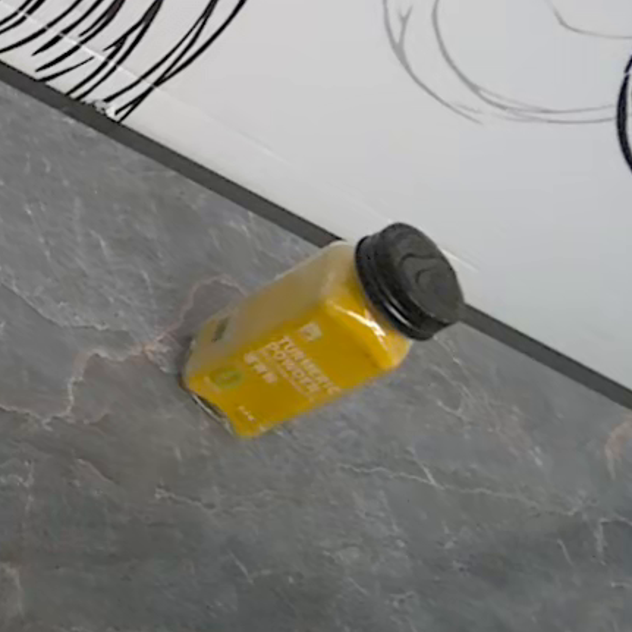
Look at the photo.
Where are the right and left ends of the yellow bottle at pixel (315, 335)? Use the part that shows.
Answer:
(445, 257) and (196, 405)
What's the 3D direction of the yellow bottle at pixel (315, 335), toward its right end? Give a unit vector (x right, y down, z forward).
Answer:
x=0.75, y=-0.48, z=-0.46
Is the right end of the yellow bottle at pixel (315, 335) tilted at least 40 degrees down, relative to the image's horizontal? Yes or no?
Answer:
No
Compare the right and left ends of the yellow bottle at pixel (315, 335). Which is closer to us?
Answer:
Right
